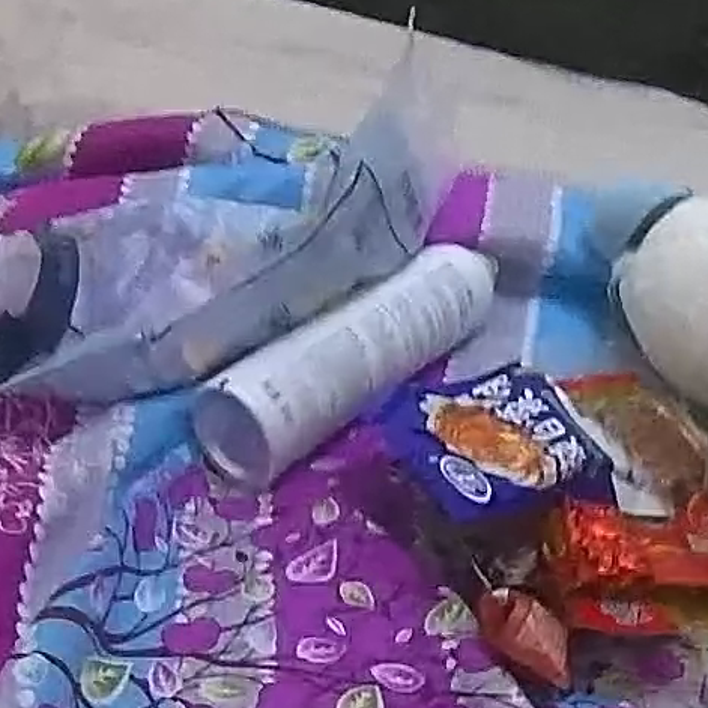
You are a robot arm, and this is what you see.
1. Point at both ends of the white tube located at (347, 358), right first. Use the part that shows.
(494, 264) and (204, 457)
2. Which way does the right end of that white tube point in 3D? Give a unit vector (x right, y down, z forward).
(0.64, -0.41, 0.65)
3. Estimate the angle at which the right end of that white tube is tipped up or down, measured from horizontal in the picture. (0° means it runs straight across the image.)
Up by 34 degrees.
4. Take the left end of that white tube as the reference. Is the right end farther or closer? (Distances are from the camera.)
Farther.
